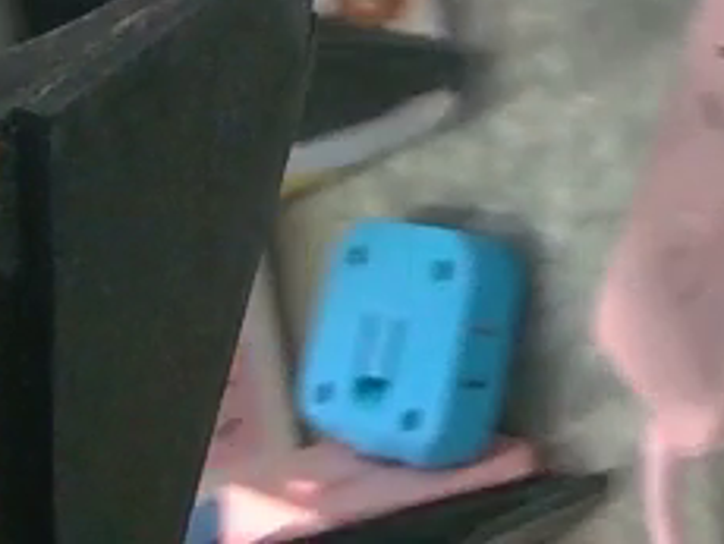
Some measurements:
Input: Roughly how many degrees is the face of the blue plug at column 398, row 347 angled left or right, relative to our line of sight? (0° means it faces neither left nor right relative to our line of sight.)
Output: 50 deg left
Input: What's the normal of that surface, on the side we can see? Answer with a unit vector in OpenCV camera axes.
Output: x=-0.78, y=-0.14, z=-0.61
